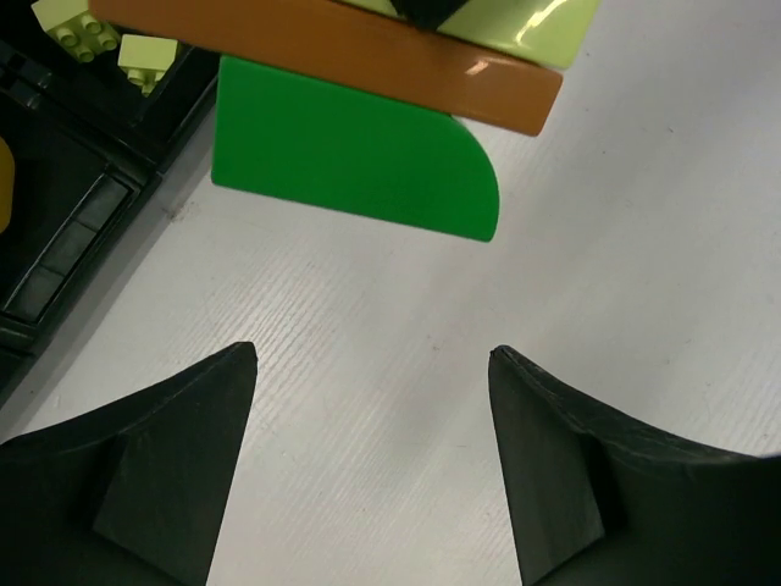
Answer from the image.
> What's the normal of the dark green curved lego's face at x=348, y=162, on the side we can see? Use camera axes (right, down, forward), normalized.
(0.09, 0.53, -0.84)
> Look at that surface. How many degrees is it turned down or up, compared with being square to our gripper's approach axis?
Up by 18°
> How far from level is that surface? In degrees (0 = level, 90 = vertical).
38°
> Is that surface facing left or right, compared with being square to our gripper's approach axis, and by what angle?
Right by 5°
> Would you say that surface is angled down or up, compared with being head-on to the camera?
Down
